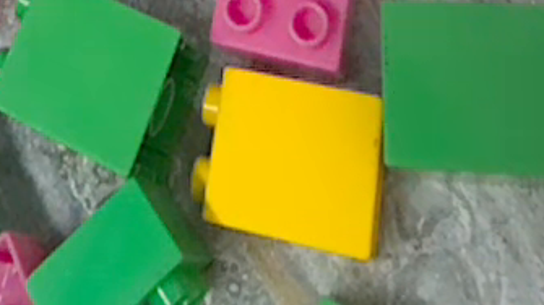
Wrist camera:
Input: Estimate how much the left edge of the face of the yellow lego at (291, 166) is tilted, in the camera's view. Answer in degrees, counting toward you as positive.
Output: -9
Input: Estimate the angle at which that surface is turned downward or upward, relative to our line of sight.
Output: upward by 3 degrees
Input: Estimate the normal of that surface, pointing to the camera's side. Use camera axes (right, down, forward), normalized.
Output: (-0.18, -0.06, -0.98)
